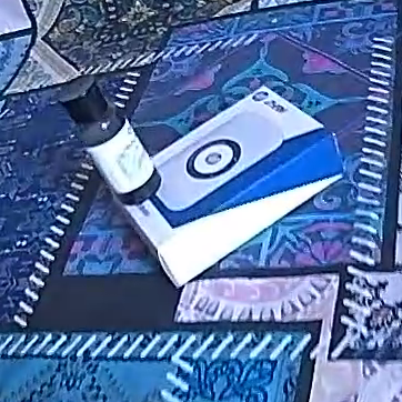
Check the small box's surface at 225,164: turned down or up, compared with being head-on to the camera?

up

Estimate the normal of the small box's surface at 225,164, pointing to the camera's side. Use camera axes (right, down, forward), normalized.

x=-0.35, y=-0.67, z=-0.65

